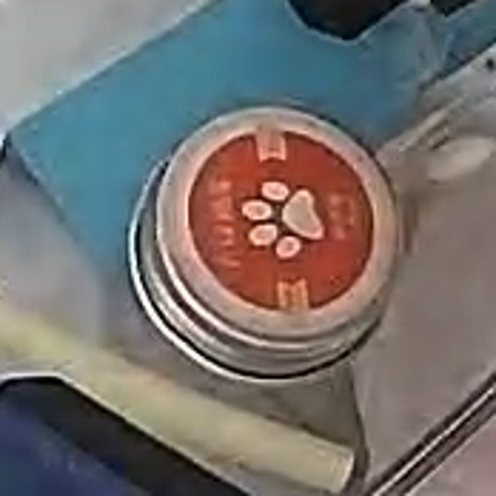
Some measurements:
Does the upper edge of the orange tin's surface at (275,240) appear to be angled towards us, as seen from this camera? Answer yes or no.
No
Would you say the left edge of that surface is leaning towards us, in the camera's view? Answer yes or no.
Yes
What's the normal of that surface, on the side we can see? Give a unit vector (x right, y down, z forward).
[0.27, -0.39, -0.88]
